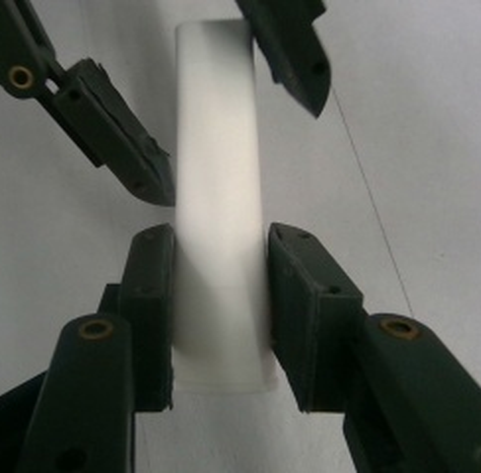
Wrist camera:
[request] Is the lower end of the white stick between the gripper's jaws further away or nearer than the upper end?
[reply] Nearer
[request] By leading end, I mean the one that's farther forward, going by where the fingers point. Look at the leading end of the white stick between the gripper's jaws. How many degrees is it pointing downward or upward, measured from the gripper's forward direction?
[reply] 62 degrees up
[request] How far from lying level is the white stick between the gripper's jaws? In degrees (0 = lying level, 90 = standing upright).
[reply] 6 degrees
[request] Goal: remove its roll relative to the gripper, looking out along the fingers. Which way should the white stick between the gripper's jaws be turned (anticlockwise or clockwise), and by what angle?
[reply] Turn it 2 degrees clockwise
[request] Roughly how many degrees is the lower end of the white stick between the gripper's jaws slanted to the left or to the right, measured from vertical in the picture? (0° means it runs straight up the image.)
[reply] 3 degrees right
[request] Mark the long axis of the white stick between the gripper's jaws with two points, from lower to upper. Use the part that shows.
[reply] column 226, row 391 and column 208, row 21
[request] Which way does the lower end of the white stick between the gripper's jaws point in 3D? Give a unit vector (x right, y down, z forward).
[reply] [0.06, 0.98, -0.18]
